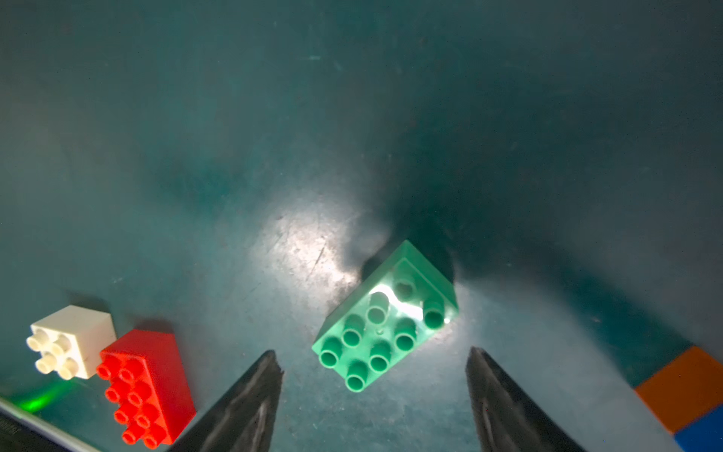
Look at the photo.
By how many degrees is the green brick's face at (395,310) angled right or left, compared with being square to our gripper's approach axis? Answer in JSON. {"direction": "left", "degrees": 11}
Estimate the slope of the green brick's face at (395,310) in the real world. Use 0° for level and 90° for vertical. 2 degrees
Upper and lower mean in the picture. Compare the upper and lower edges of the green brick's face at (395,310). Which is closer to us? the upper edge
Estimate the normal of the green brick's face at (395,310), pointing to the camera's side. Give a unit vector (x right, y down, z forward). [-0.21, 0.26, -0.94]
